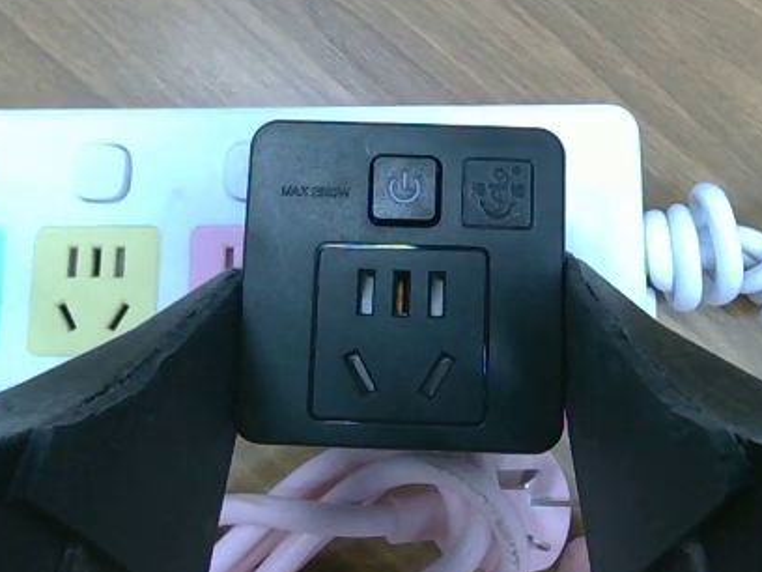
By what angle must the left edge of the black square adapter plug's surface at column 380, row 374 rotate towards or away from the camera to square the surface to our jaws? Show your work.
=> Normal (right, down, forward): x=-0.04, y=-0.01, z=-1.00
Line between the fingertips: x=1.00, y=-0.01, z=-0.07
Result: Turn it 2° away from the camera.
